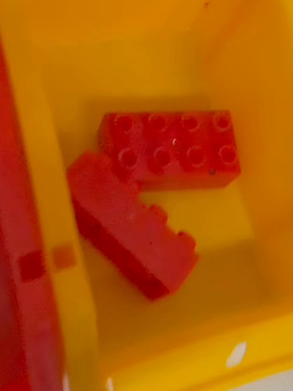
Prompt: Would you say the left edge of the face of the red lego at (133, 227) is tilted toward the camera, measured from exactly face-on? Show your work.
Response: Normal (right, down, forward): (0.24, -0.22, -0.95)
Result: yes

